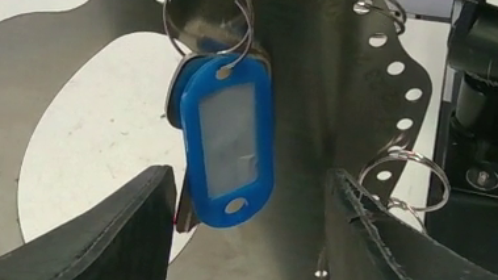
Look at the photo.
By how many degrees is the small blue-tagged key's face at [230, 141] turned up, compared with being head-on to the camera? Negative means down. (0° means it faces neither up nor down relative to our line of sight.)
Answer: -29
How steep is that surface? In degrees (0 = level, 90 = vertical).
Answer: 81 deg
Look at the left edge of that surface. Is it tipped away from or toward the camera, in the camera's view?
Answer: Toward
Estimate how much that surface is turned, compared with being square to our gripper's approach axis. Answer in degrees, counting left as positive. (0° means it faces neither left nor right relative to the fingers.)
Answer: -23
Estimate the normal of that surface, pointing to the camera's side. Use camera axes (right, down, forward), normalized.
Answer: (0.32, 0.46, -0.83)
